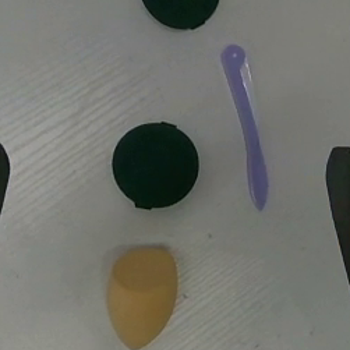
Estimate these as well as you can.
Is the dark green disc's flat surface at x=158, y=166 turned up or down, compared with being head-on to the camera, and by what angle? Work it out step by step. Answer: Normal (right, down, forward): [0.02, 0.01, -1.00]
Result: 0 degrees
